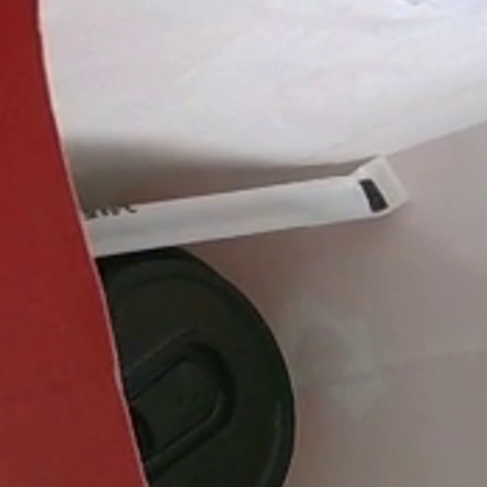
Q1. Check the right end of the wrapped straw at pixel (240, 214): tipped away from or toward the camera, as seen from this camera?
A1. away

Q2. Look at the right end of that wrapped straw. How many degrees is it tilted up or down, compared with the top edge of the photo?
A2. 9 degrees up

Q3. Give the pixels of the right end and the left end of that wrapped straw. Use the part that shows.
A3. (403, 188) and (86, 237)

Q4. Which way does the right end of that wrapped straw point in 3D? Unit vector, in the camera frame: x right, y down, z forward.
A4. x=0.93, y=-0.15, z=0.35

